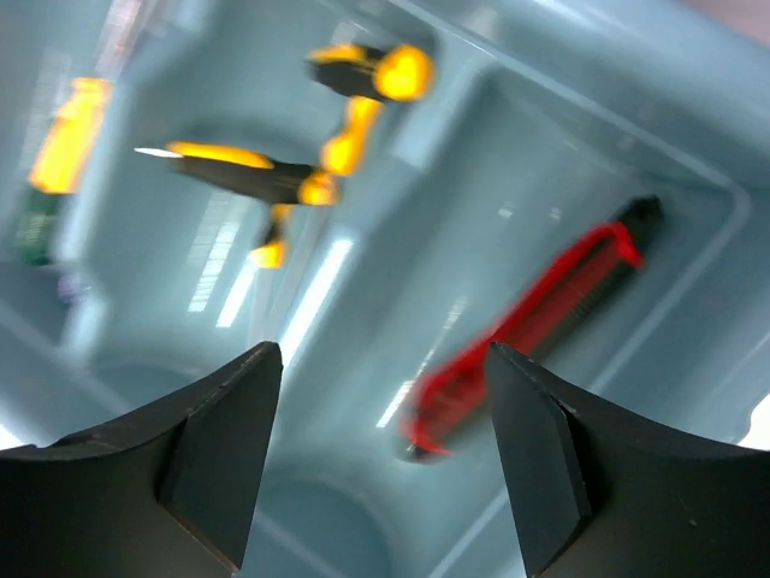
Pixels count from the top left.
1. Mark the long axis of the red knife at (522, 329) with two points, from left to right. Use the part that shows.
(394, 442) and (663, 203)
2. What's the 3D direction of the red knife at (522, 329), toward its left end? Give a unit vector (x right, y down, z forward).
x=-0.65, y=0.69, z=0.32
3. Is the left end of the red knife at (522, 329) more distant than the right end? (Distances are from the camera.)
Yes.
